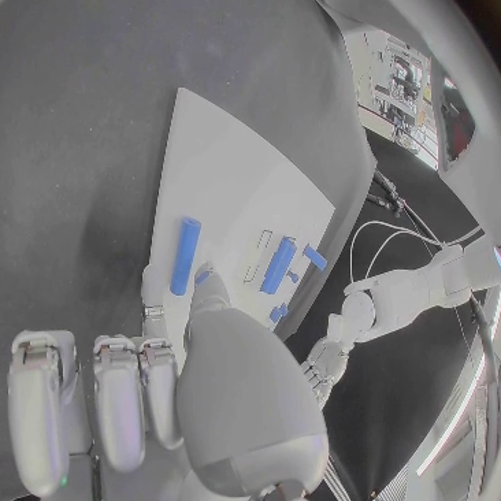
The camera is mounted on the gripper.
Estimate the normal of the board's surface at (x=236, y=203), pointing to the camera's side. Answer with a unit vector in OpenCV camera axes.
(0.72, 0.46, -0.51)
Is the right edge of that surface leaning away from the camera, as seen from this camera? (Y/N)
Y
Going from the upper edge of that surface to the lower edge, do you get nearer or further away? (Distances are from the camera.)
further away
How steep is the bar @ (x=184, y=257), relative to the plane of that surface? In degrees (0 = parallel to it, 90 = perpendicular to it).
4°
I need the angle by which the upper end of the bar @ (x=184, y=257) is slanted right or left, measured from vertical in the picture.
right by 13°
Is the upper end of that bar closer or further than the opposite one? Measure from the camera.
closer
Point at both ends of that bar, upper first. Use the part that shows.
(x=193, y=219) and (x=176, y=295)
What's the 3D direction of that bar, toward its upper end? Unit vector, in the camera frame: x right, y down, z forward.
(0.41, -0.86, -0.31)
